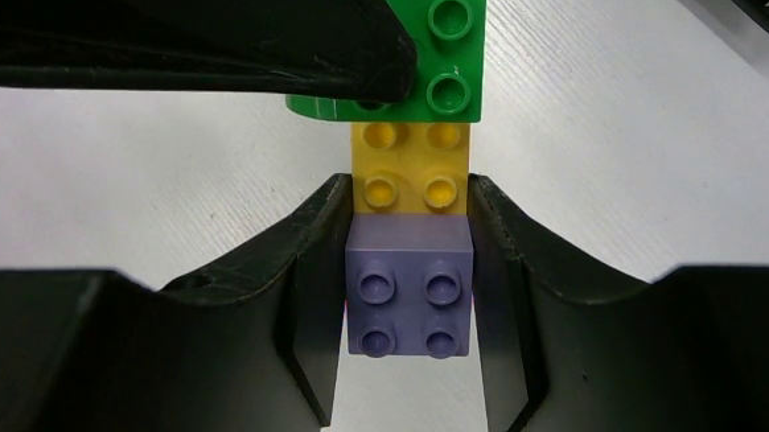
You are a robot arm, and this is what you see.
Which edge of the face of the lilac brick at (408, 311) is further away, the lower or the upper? the lower edge
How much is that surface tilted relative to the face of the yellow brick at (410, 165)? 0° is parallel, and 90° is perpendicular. 1°
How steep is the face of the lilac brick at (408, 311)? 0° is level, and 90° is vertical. 21°
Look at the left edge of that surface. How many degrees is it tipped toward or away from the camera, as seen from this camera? 0°
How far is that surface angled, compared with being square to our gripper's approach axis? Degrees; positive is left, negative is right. -1
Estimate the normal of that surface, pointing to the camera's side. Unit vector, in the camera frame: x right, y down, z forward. (-0.05, 0.40, -0.92)
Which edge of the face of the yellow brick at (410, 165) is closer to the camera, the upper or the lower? the upper edge
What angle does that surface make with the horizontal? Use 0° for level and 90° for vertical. 21°
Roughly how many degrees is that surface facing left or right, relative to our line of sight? left by 1°
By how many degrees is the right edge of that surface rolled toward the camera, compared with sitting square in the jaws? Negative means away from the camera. 0
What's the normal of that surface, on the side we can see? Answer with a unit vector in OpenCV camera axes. (-0.06, 0.41, -0.91)
